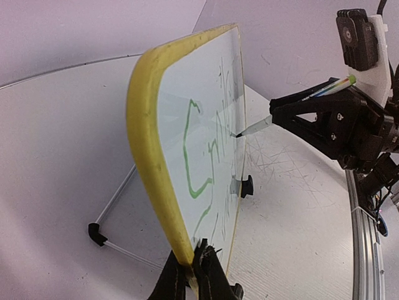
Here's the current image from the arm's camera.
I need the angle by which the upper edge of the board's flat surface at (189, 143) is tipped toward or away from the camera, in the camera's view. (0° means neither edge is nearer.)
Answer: 1° toward the camera
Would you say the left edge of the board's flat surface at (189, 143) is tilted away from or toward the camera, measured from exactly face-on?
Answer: Toward the camera
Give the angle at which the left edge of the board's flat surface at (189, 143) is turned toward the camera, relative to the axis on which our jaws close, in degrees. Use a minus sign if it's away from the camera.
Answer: 73
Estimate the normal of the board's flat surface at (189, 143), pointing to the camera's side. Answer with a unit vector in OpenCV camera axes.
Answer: (0.96, 0.02, -0.28)
